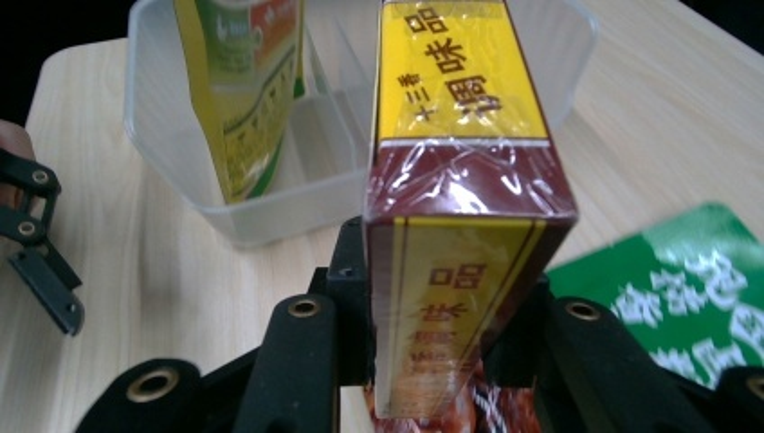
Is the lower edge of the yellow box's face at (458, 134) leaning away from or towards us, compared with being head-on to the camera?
towards
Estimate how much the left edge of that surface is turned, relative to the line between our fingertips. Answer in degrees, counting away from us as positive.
0
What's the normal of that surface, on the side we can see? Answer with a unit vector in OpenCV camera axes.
(0.01, -0.55, -0.84)
